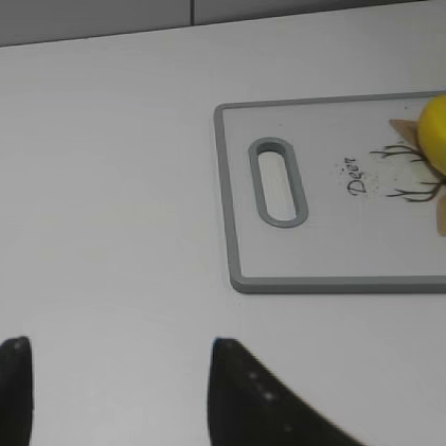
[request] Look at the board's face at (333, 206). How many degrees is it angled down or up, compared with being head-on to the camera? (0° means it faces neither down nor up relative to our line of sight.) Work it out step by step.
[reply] Normal (right, down, forward): [0.03, -0.65, -0.76]
Result: 43 degrees up
